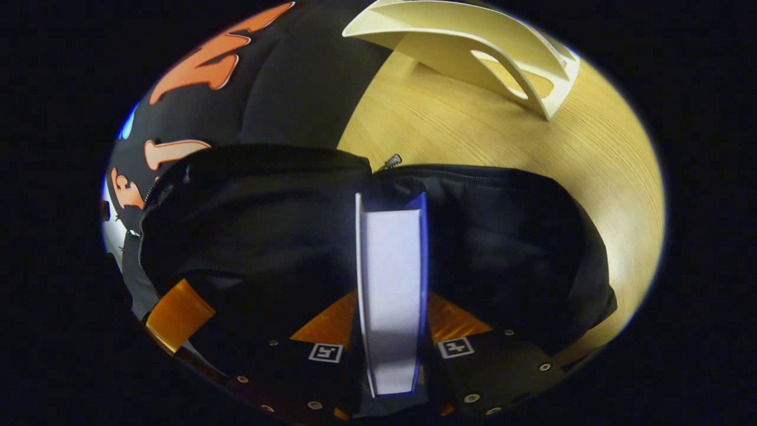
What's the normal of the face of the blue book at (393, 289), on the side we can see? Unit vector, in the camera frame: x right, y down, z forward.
x=-0.08, y=-0.21, z=-0.97
